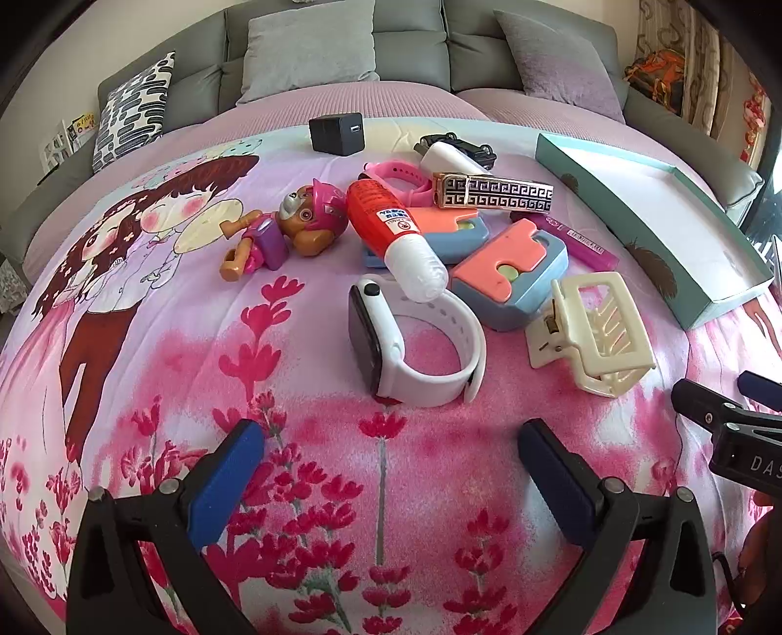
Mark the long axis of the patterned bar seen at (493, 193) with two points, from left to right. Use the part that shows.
(432, 190) and (552, 201)
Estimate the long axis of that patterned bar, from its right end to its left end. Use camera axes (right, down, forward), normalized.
(-0.98, 0.11, -0.17)
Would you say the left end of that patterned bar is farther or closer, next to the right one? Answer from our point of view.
closer
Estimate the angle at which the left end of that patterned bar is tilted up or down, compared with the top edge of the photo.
5° up
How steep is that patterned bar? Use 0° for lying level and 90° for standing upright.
5°
